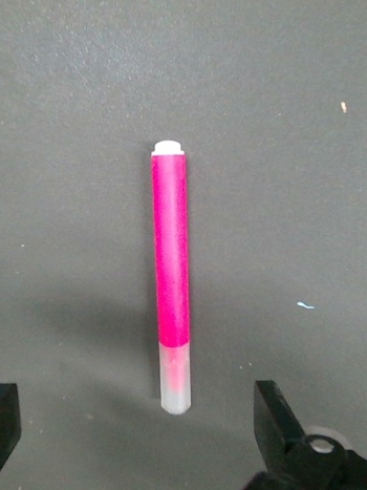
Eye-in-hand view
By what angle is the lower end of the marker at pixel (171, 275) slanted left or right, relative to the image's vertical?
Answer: 2° right
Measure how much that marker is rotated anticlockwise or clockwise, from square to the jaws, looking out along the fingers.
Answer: 1° anticlockwise
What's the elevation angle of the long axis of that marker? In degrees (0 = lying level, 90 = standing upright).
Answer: 2°
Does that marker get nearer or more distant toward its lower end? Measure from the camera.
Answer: more distant
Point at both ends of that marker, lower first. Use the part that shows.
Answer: (176, 414) and (167, 140)
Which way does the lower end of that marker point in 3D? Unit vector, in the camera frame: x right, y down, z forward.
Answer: (0.03, 0.98, 0.17)
